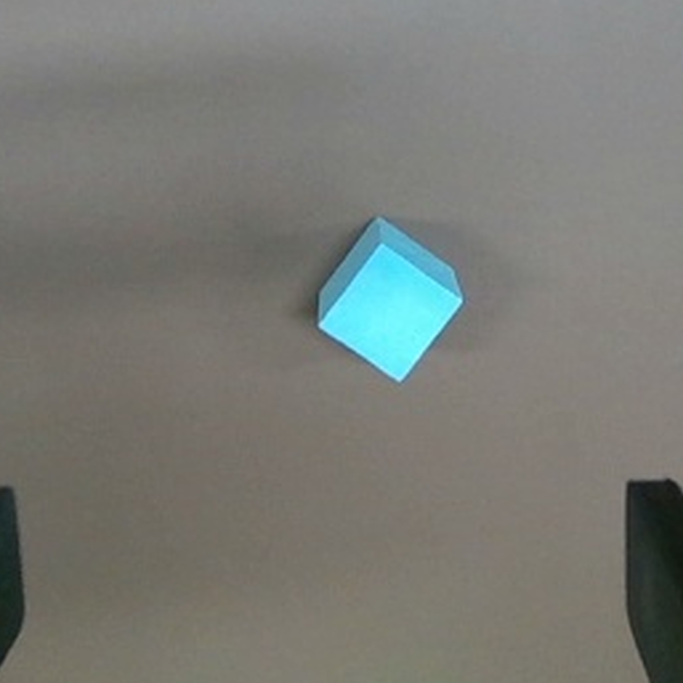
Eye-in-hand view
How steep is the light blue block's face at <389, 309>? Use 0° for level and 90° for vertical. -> 1°.
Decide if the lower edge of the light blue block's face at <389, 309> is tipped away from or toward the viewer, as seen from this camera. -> Away from the viewer.
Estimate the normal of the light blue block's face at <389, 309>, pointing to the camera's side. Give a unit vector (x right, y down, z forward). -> x=-0.01, y=0.37, z=-0.93
